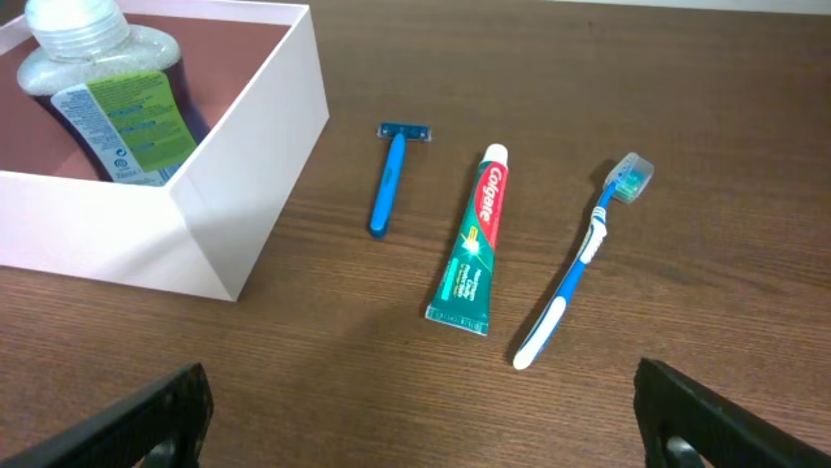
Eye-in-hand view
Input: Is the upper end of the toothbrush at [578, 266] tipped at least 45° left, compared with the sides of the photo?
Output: Nope
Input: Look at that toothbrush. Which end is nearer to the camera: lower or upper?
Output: The lower end
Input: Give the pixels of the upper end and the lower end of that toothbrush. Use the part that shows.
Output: [636, 154] and [522, 372]
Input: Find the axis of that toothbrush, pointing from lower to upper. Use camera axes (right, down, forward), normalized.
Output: x=0.56, y=-0.64, z=0.53
